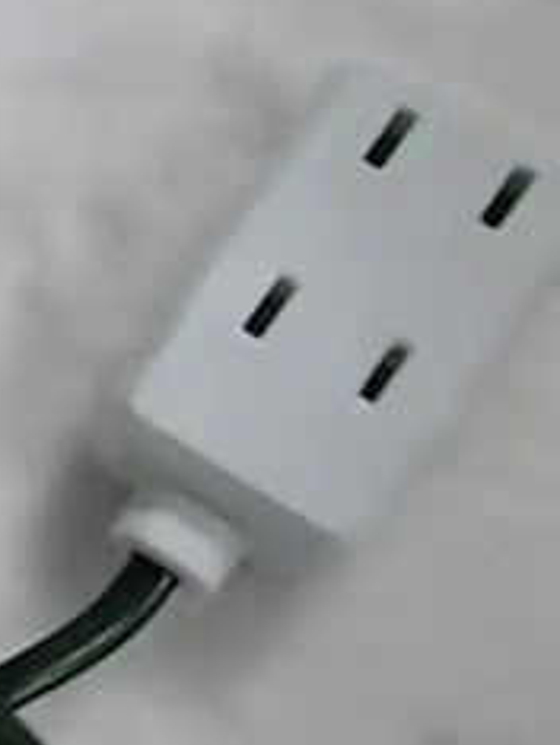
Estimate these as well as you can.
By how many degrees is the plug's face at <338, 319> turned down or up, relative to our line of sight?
18° up
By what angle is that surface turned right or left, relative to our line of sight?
15° right
